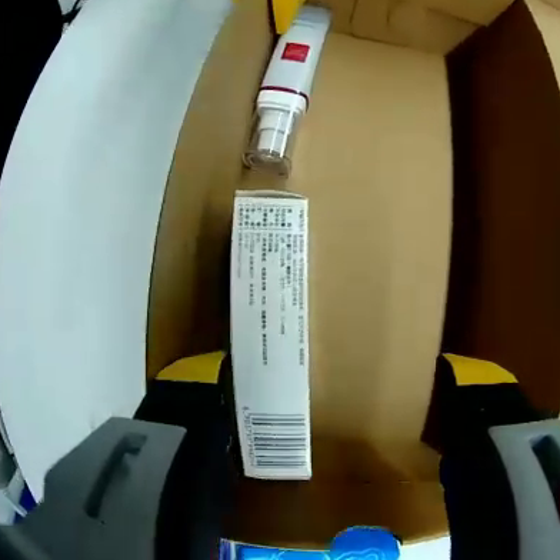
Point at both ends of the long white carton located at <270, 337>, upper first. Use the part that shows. <273, 191> and <275, 480>
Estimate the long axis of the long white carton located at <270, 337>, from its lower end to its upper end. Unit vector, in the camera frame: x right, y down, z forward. (0.02, -1.00, 0.04)
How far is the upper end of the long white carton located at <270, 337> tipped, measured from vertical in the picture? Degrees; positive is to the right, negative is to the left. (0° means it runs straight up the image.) -1
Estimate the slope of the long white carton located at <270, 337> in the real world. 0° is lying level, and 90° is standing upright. 3 deg
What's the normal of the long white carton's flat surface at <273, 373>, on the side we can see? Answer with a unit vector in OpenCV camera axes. (-0.08, -0.05, -1.00)
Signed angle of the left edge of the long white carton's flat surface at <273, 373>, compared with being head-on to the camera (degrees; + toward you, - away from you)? -6
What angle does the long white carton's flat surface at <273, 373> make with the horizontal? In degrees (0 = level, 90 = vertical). 4 deg
